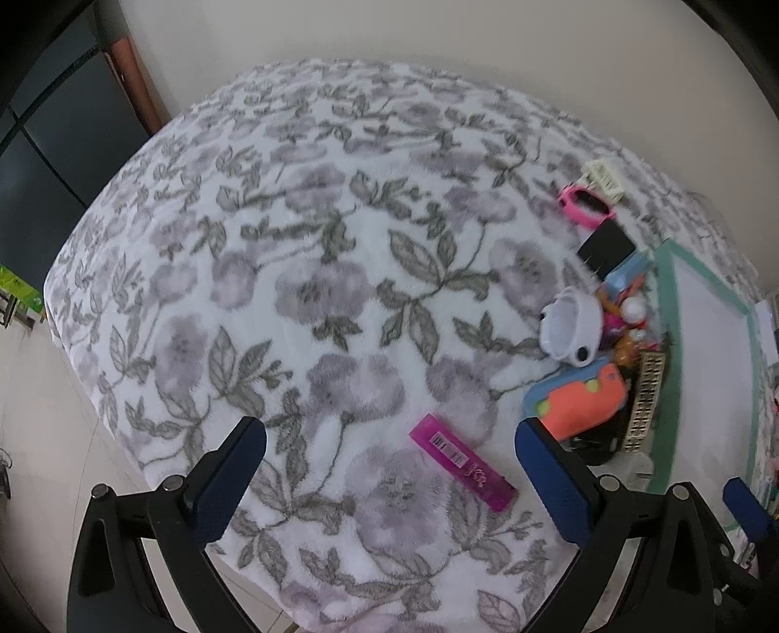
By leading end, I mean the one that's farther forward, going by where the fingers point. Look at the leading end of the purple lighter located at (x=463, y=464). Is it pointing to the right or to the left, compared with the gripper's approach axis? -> Left
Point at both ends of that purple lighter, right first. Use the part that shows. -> (x=508, y=504) and (x=419, y=423)
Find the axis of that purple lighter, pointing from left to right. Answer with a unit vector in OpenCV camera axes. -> [0.71, 0.64, -0.29]
